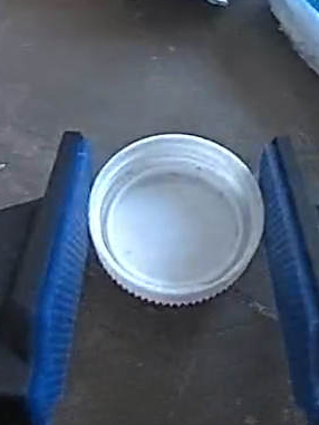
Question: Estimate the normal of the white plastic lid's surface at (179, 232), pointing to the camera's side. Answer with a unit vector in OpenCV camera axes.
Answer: [0.14, -0.15, -0.98]

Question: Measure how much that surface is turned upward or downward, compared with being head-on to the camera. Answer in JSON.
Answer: {"direction": "up", "degrees": 7}

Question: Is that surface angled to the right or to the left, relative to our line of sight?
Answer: Right

